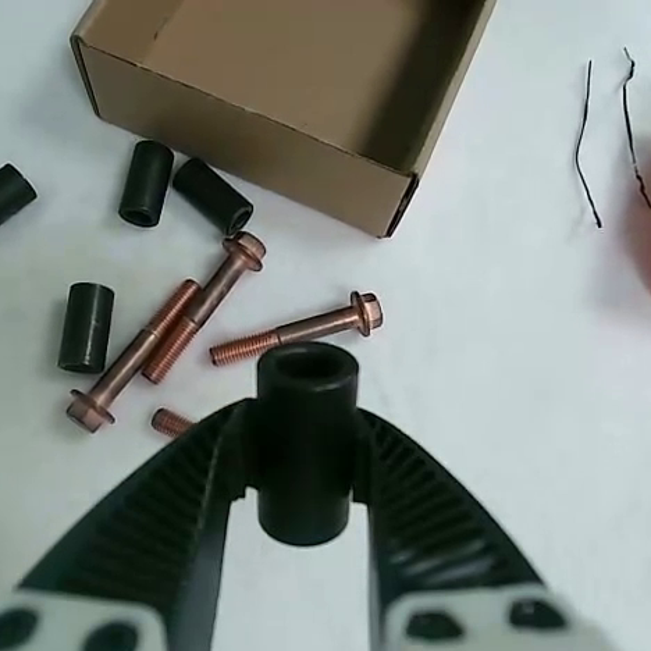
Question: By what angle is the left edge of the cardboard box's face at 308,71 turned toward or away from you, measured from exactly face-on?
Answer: Toward by 6°

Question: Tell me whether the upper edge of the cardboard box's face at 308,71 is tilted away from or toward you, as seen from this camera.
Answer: Away

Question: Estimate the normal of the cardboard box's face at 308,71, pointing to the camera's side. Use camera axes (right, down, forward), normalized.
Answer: [0.11, -0.32, -0.94]

